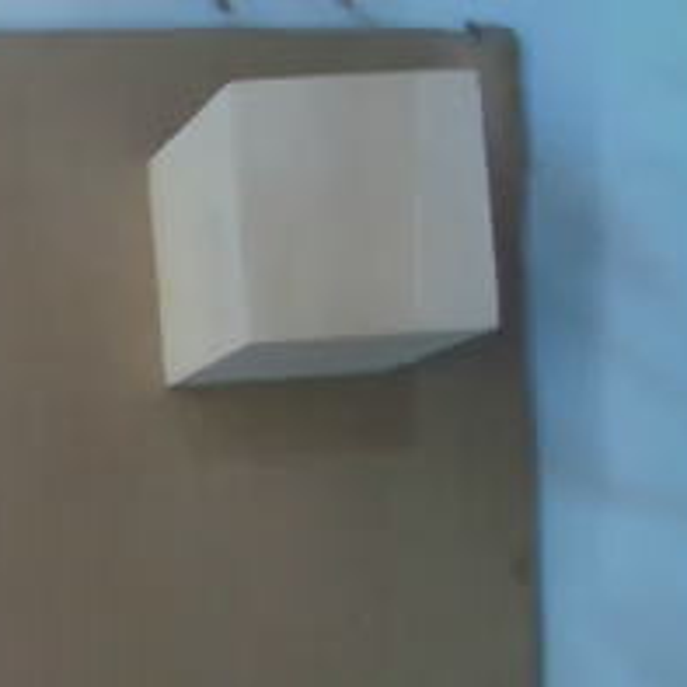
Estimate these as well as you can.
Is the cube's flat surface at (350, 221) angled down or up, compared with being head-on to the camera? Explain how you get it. Normal (right, down, forward): [0.39, -0.17, -0.90]
Result: up
